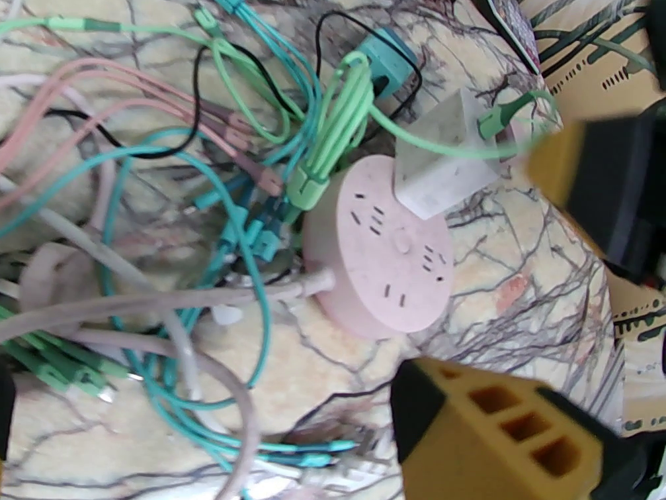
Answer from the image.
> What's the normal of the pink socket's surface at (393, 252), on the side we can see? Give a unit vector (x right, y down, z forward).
x=0.65, y=-0.24, z=-0.72
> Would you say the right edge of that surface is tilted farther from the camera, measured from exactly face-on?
Yes.
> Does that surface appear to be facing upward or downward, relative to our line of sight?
Upward.
